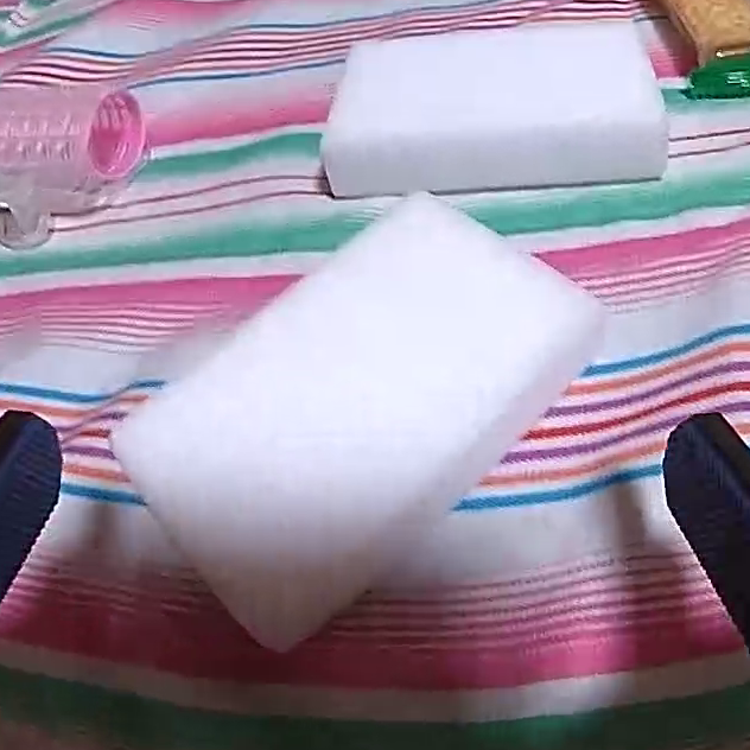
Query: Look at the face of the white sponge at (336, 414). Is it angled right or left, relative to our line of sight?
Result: left
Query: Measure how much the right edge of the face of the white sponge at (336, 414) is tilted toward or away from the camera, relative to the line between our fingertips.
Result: 11 degrees toward
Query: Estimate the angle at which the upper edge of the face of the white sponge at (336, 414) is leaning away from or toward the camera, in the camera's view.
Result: 28 degrees away
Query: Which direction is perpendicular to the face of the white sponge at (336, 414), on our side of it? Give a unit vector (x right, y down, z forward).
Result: (-0.17, -0.51, -0.84)
